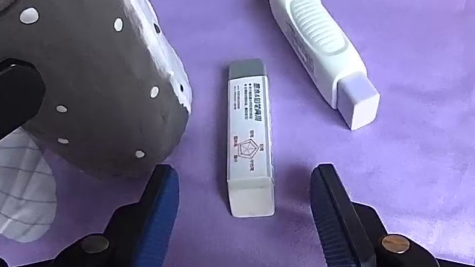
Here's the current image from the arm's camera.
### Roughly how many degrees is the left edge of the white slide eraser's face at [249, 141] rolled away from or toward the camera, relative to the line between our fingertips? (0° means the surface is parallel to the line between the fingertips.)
away from the camera by 15°

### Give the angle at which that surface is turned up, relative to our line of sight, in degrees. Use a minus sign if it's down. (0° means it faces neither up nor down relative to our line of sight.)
28

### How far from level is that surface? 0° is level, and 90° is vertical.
3°

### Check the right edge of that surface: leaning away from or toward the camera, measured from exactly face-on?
toward the camera

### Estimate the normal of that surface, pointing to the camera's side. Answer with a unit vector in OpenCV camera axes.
[-0.27, -0.47, -0.84]

